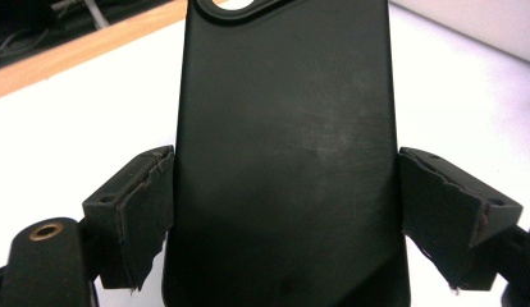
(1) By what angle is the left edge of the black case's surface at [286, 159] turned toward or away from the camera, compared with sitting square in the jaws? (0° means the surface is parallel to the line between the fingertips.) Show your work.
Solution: Normal (right, down, forward): x=-0.06, y=-0.18, z=-0.98
Line between the fingertips: x=1.00, y=0.00, z=0.02
Result: 5° away.
